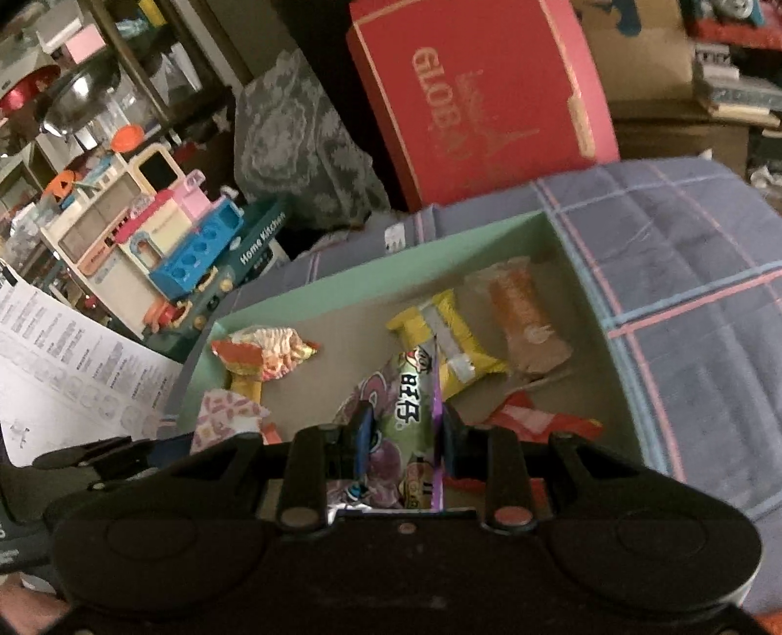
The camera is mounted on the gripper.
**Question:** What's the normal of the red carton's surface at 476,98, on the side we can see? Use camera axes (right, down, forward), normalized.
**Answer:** x=-0.33, y=0.52, z=-0.79

